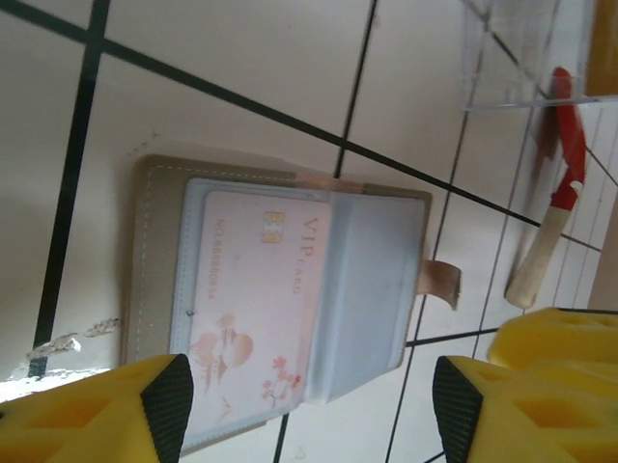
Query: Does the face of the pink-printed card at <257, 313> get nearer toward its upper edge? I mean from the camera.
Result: Yes
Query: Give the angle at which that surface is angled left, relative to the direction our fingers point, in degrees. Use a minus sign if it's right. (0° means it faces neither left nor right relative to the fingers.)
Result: -41
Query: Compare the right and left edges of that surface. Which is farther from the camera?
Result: The right edge
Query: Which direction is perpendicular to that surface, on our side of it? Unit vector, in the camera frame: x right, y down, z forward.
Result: [0.64, 0.18, -0.74]
